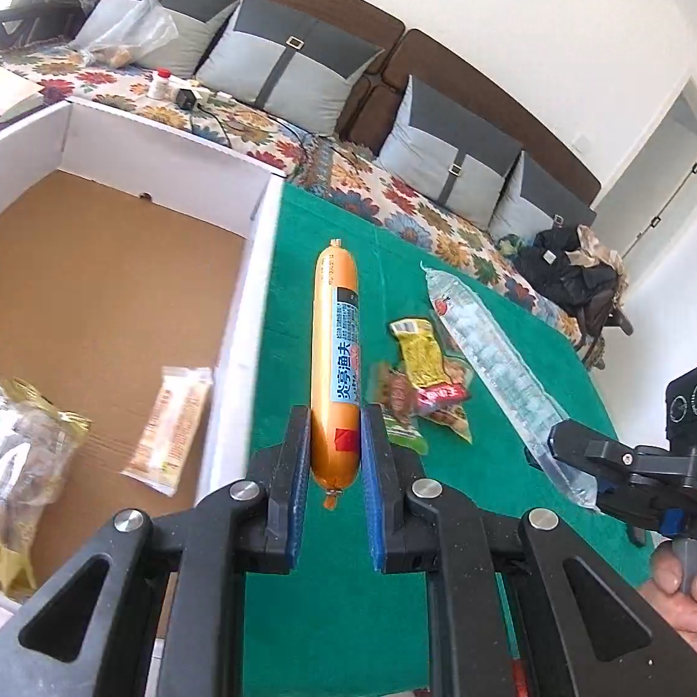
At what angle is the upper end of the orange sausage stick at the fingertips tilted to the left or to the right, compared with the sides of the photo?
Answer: 0°
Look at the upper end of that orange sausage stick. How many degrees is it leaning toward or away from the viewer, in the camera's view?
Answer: 25° away
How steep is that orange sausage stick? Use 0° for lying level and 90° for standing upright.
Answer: 15°
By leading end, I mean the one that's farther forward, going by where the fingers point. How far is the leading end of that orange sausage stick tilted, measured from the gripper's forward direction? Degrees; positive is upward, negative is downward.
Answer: 44
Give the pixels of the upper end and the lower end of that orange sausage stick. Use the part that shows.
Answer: (336, 239) and (335, 509)
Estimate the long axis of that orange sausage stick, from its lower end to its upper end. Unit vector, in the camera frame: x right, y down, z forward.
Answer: x=-0.01, y=-0.90, z=0.44
